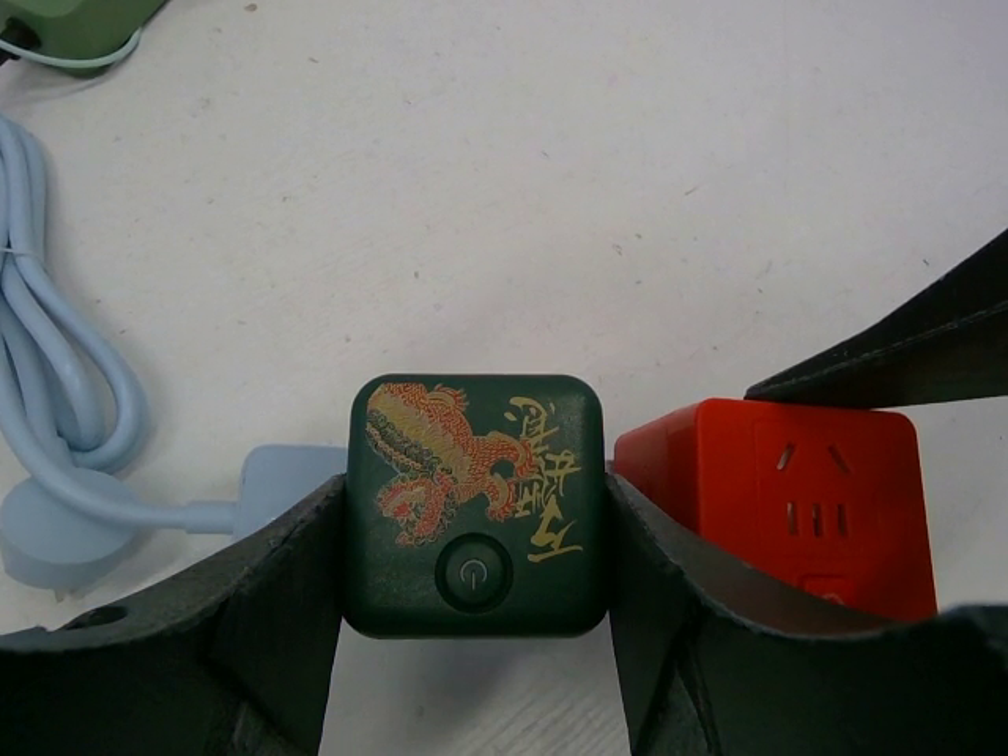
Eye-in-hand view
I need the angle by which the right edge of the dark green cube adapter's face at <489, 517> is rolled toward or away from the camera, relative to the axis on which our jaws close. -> 1 degree away from the camera
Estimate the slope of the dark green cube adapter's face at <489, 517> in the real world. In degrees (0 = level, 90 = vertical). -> 11 degrees
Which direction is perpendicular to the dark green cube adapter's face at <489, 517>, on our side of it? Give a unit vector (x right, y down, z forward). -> [0.01, -0.28, -0.96]
